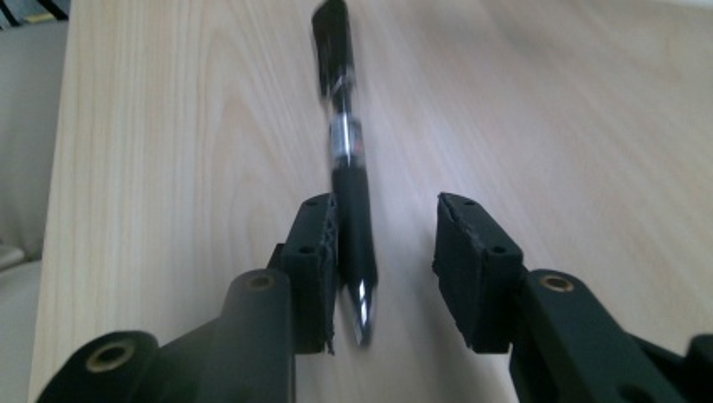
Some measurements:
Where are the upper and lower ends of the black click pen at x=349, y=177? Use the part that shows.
x=329, y=0 and x=368, y=344
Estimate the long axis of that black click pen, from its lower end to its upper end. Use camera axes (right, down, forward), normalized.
[-0.11, -0.90, 0.42]
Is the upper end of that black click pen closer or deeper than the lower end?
Deeper.
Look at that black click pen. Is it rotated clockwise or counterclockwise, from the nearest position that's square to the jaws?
Counterclockwise.
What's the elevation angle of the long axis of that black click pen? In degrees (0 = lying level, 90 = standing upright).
1°.
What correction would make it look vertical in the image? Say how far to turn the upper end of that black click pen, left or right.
Turn it 6° right.
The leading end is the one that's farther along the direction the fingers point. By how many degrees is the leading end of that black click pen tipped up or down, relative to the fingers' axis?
47° up.
